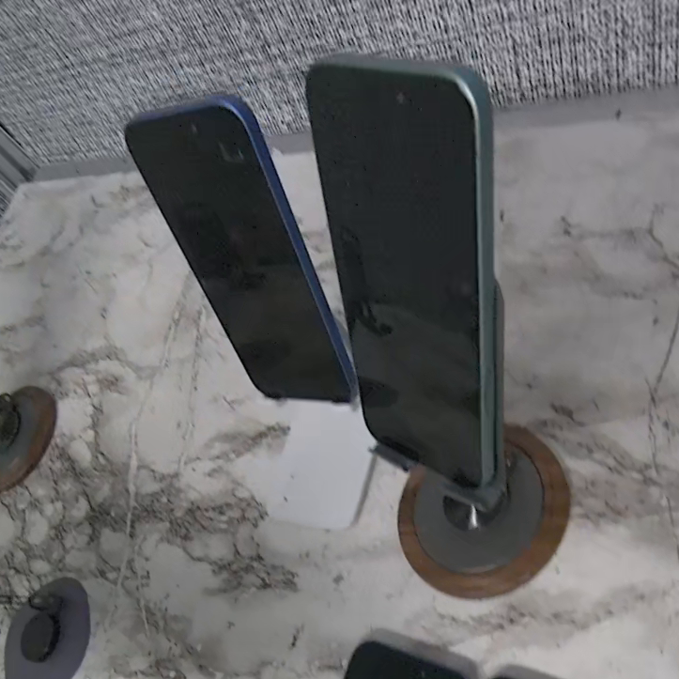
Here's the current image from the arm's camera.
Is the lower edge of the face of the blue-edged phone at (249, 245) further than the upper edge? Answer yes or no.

yes

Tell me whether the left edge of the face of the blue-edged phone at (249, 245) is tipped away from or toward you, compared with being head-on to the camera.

away

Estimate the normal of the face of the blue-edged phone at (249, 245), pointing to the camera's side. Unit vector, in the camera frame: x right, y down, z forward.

(-0.44, 0.60, -0.66)

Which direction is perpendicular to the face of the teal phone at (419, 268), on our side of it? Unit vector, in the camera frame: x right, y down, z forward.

(-0.68, 0.48, -0.55)

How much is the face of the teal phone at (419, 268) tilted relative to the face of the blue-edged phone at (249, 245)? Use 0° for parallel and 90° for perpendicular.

17°

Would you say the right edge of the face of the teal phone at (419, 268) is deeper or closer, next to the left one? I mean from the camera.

closer

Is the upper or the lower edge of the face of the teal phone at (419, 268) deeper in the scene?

lower

